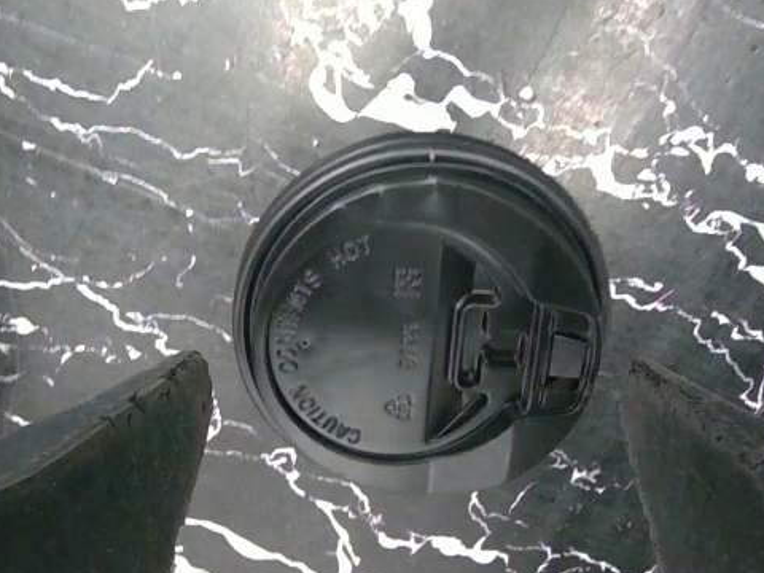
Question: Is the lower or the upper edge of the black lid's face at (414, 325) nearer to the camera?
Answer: Upper

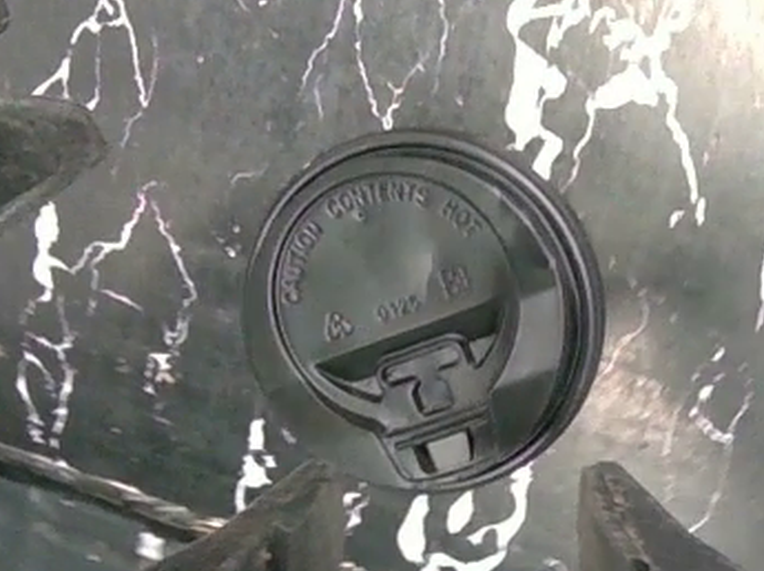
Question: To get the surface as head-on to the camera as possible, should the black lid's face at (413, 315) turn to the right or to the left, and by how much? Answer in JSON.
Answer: {"turn": "right", "degrees": 17}

